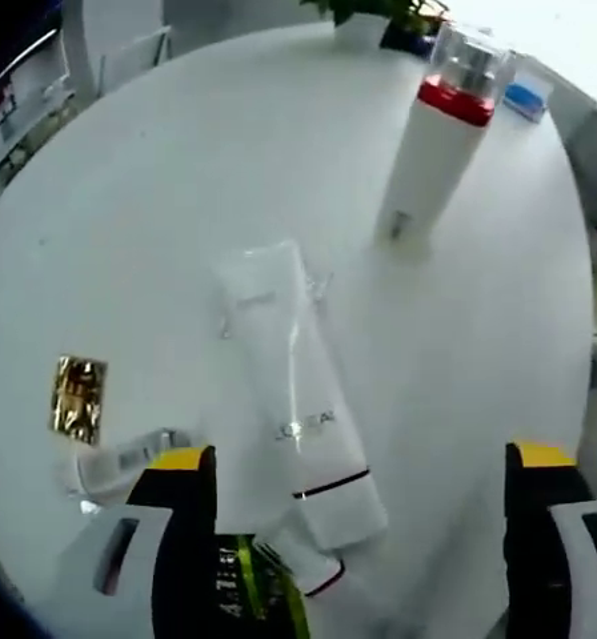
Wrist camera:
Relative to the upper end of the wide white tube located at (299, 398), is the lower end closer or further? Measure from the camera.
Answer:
Closer.
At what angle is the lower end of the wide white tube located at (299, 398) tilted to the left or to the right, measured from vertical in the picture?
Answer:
Right by 20°.
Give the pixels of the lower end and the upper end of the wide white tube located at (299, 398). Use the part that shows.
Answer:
(358, 541) and (253, 249)
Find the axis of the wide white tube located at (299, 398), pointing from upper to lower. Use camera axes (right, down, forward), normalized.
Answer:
[0.29, 0.80, -0.53]
